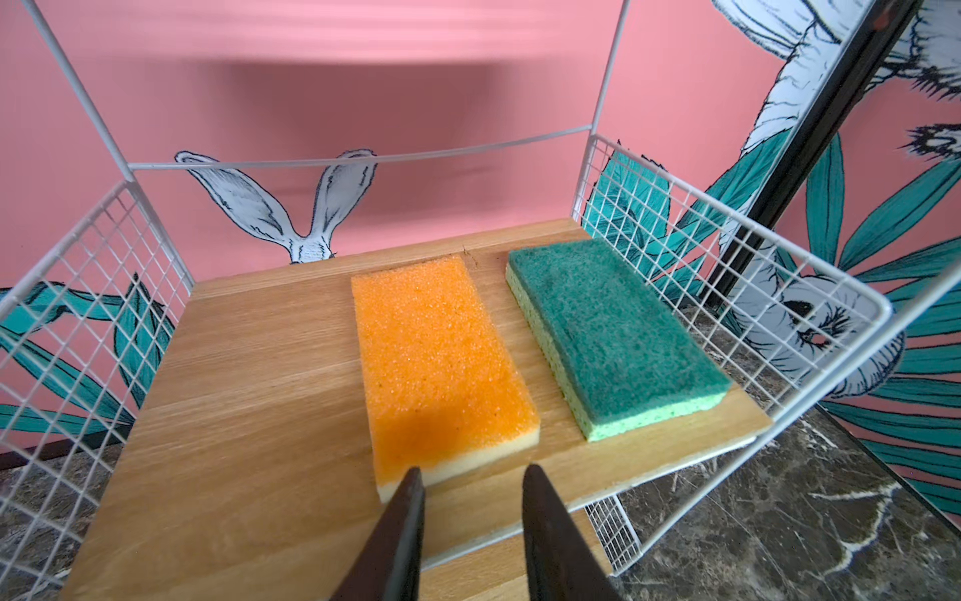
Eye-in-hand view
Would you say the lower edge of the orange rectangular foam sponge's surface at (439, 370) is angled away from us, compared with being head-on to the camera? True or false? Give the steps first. Normal (right, down, forward): [0.01, -0.72, -0.70]
Result: False.
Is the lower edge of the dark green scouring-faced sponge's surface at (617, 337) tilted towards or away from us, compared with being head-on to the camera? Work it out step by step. Normal (right, down, forward): [0.01, -0.74, -0.68]
Result: Towards us.
